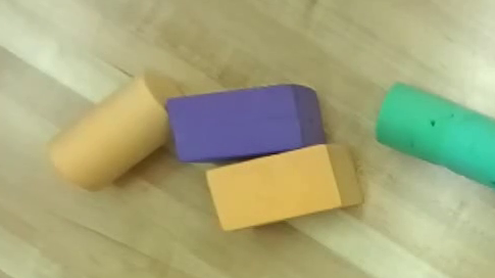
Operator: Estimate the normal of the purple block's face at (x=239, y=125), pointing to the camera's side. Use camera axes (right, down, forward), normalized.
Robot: (-0.40, -0.06, -0.91)
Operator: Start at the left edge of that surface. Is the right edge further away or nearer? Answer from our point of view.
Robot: Nearer
